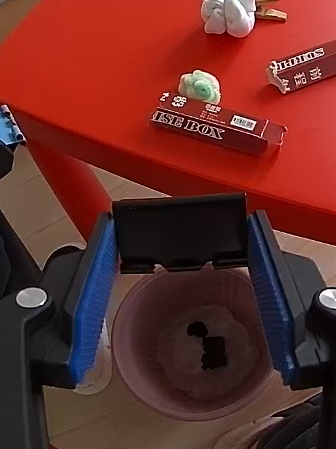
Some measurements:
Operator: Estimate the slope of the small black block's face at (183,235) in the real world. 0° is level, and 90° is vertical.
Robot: 28 degrees
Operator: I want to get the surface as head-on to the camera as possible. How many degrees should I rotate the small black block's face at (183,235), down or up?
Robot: turn it up by 5 degrees
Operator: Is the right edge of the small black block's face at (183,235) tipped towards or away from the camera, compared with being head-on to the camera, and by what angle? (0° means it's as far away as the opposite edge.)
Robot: towards by 3 degrees
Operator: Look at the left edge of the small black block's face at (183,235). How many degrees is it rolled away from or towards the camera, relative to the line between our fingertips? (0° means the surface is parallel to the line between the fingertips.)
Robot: away by 4 degrees
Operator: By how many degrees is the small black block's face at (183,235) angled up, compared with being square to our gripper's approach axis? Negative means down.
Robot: 26
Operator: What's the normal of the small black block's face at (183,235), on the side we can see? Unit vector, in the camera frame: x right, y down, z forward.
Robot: x=-0.09, y=0.06, z=-0.99
